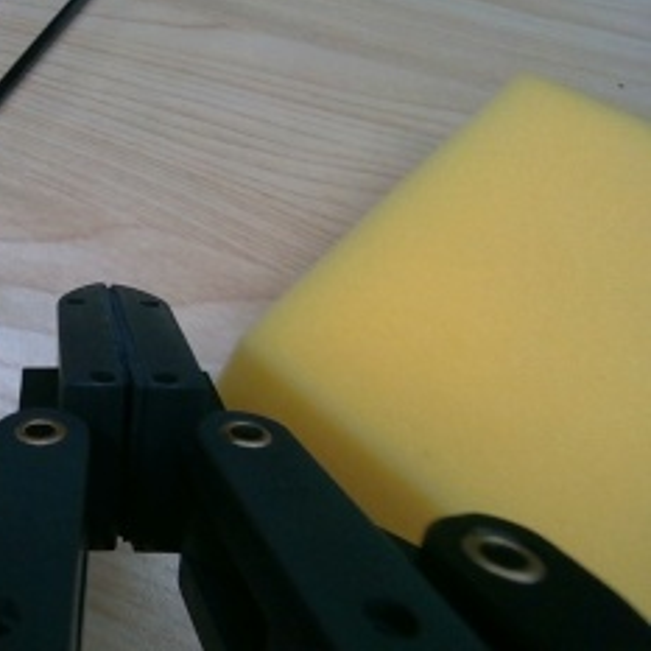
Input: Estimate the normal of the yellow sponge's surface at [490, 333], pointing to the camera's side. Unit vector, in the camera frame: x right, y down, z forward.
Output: x=0.34, y=-0.53, z=-0.78
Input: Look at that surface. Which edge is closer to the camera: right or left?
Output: left
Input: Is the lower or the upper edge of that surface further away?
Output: upper
